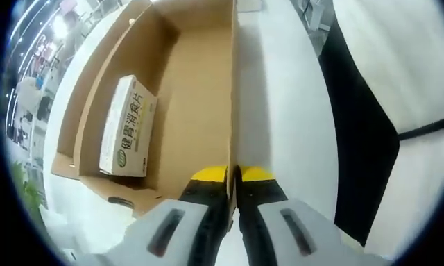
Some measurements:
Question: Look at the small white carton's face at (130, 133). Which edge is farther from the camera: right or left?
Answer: Right.

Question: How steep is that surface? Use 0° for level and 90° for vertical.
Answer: 88°.

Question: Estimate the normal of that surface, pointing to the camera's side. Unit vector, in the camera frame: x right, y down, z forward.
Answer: (0.99, 0.00, -0.16)

